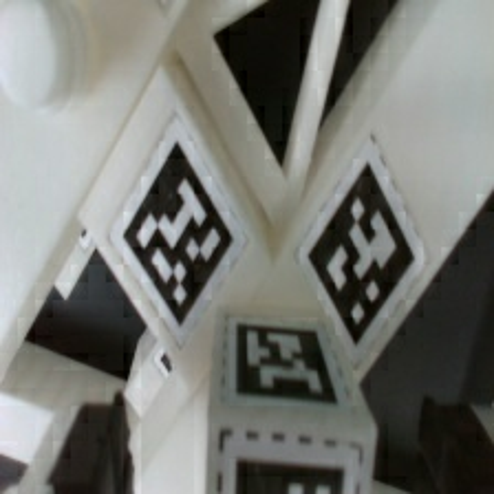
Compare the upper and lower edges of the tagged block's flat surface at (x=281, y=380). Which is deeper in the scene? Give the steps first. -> Normal (right, down, forward): (0.06, -0.96, -0.28)
Result: upper
